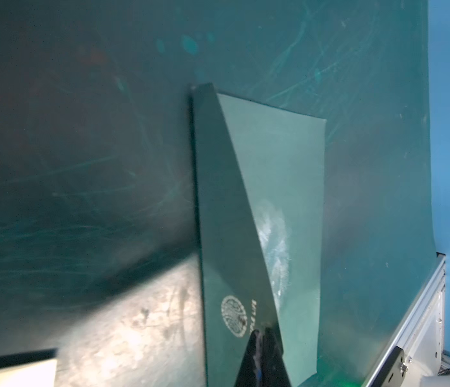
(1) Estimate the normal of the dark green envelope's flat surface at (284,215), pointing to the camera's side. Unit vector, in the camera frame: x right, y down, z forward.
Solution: x=0.45, y=0.09, z=-0.89
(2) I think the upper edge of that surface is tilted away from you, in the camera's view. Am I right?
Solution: no
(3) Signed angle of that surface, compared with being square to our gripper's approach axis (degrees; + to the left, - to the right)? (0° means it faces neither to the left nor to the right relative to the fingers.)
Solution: -38
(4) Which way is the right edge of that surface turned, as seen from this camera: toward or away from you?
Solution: away from me
